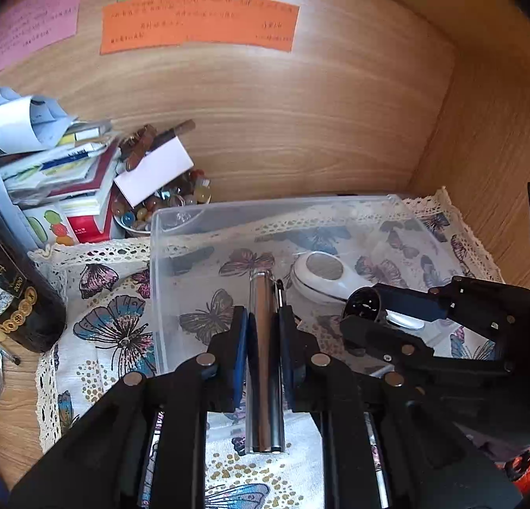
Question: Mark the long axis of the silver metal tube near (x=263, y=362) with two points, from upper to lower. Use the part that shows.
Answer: (x=263, y=270) and (x=263, y=453)

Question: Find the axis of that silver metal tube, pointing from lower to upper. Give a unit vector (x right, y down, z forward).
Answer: (0.00, -0.71, 0.71)

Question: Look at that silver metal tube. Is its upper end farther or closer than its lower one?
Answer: farther

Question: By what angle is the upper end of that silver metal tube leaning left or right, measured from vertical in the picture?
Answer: 0 degrees

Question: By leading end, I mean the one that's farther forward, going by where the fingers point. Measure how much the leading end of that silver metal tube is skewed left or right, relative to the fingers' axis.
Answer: 0 degrees

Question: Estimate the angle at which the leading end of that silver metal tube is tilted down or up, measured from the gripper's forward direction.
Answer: up by 29 degrees

